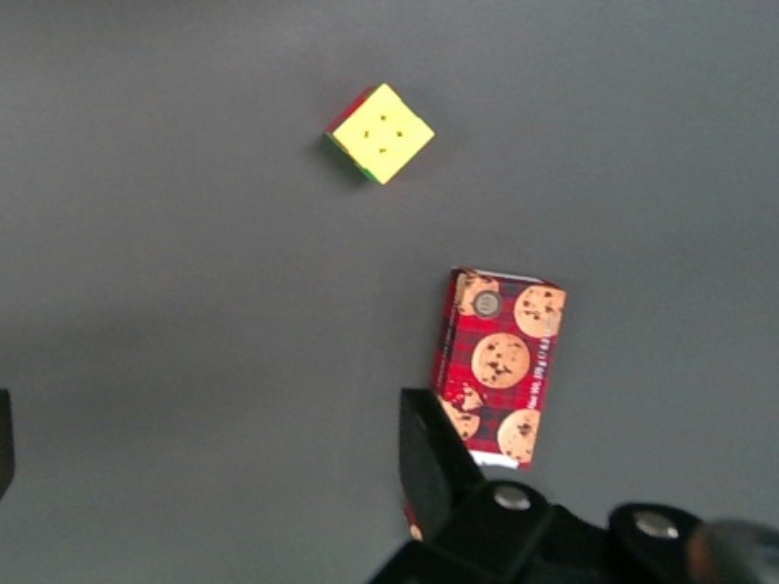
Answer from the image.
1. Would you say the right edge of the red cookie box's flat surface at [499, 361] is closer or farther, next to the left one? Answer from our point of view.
Farther
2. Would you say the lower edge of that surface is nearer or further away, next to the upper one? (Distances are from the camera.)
Further away
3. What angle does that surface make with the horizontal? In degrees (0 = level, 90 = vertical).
1 degree
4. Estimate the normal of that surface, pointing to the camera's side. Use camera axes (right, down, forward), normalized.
x=0.22, y=0.26, z=-0.94
